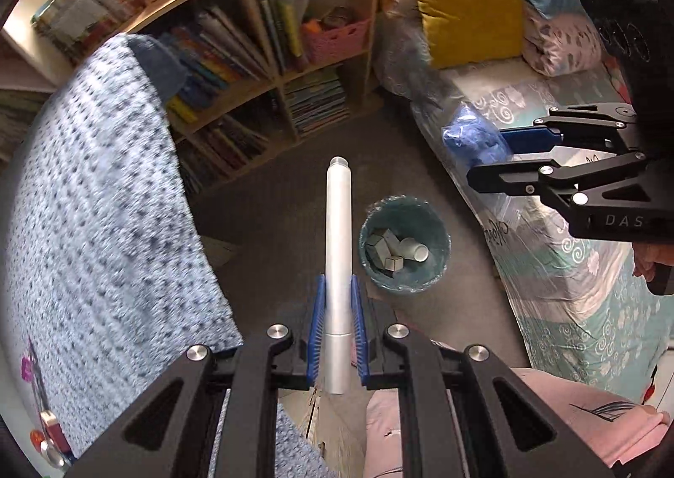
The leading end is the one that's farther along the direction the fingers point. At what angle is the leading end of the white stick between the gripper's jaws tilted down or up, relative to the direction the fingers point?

57° up

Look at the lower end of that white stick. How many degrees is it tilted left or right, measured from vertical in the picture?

1° left

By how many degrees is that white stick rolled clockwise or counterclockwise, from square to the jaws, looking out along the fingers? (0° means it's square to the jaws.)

1° clockwise

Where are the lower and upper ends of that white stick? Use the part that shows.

(335, 393) and (341, 156)

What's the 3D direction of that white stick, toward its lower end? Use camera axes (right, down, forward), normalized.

x=-0.02, y=0.97, z=-0.24

